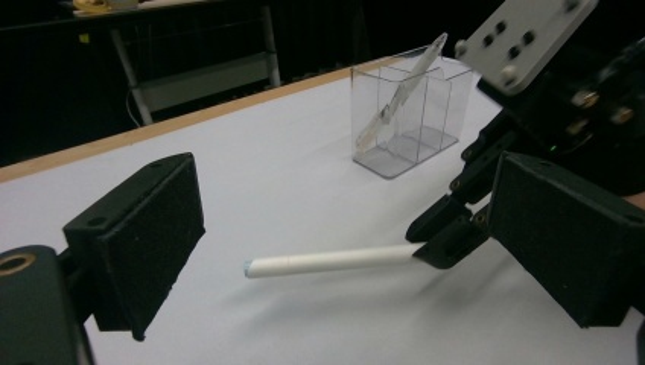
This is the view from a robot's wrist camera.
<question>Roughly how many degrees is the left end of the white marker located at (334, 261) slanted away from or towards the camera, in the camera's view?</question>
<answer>Towards the camera by 1 deg.</answer>
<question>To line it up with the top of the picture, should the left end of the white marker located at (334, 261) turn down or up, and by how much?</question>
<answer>Turn it up by 6 deg.</answer>
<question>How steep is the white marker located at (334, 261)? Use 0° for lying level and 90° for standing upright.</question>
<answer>1 deg.</answer>
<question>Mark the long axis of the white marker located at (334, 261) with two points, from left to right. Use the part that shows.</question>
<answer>(244, 269) and (425, 252)</answer>
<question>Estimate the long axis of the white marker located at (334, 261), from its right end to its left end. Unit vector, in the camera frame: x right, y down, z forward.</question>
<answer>(-1.00, 0.09, 0.00)</answer>
